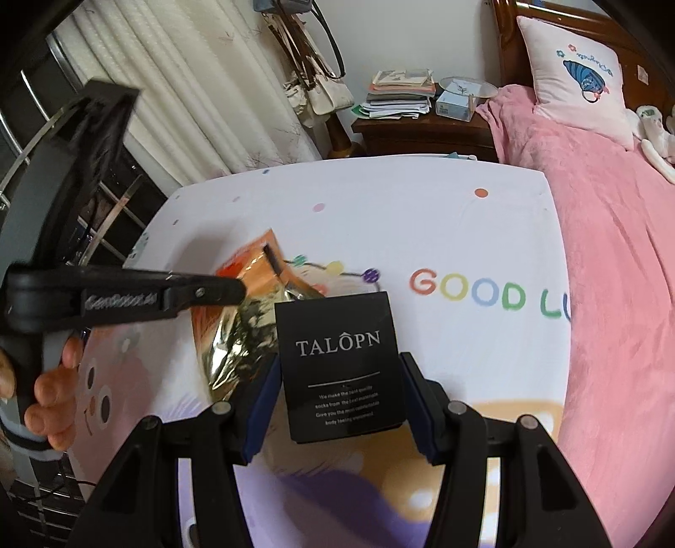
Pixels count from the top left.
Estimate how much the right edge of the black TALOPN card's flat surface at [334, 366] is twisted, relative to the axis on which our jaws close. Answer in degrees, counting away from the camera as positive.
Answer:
1
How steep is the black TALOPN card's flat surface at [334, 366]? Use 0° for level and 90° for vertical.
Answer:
22°
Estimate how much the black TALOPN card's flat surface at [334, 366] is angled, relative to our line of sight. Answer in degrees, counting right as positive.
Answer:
1
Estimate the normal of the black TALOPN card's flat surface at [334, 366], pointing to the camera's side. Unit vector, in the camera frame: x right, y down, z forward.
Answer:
(0.03, -0.44, -0.90)
